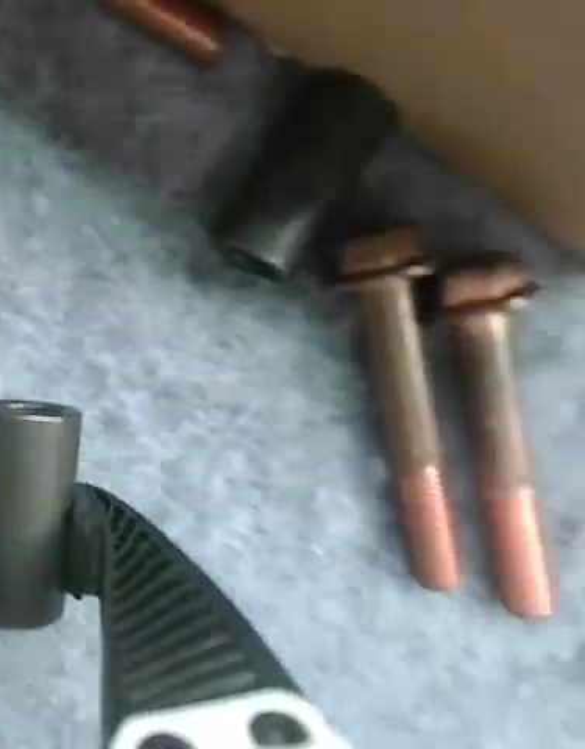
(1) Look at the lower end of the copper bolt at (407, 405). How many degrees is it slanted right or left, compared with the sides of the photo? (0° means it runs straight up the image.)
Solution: 9 degrees right
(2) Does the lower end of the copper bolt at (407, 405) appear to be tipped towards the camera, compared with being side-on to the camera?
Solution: no
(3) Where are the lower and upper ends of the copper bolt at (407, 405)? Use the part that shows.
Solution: (437, 589) and (378, 232)
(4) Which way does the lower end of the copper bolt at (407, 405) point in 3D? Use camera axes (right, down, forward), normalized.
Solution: x=0.17, y=0.95, z=0.25
